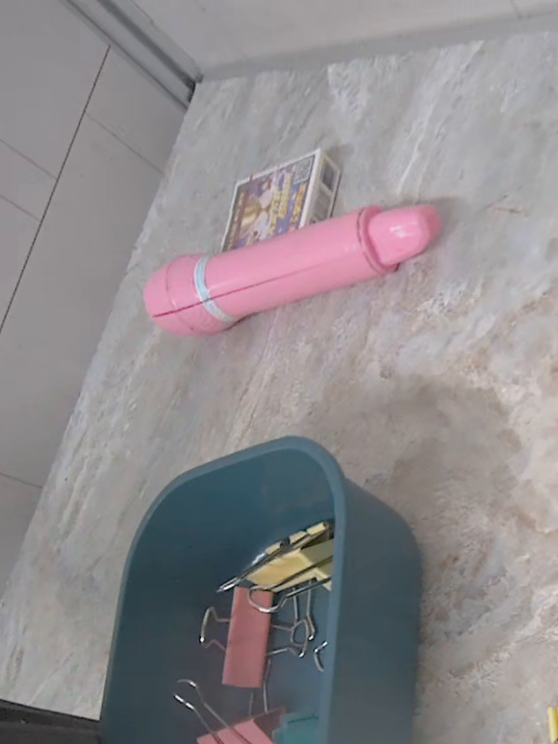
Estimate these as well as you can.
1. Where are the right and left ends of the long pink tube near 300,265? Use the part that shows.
440,221 and 149,313
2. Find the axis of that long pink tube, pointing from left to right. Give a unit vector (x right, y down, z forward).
(0.66, -0.18, -0.73)
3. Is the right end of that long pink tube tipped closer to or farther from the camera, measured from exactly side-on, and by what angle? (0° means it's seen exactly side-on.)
Closer to the camera by 45°
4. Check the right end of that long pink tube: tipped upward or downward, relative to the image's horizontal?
Upward
